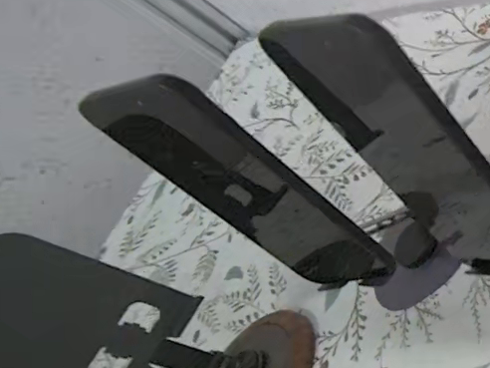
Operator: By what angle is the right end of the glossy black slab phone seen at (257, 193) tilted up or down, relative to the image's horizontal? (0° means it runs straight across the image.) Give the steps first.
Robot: Ends: right (378, 287); left (109, 78)
Result: 38 deg down
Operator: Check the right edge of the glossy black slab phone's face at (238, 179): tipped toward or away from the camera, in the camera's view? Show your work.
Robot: Normal (right, down, forward): x=-0.49, y=0.74, z=-0.45
Result: toward the camera
